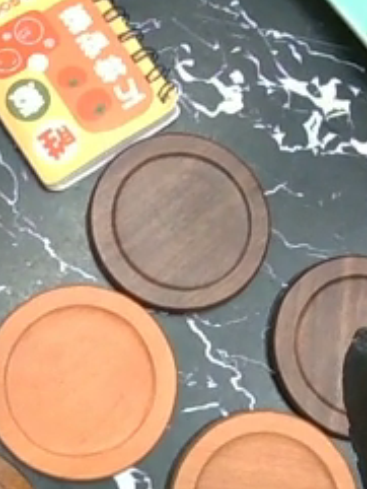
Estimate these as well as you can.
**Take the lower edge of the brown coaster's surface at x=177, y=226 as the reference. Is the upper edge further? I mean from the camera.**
yes

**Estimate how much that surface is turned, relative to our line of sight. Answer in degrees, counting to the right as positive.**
11

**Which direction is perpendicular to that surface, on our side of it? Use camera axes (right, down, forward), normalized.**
[0.19, -0.23, -0.96]

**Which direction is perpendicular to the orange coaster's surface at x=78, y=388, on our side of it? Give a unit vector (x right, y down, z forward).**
[0.20, -0.23, -0.95]

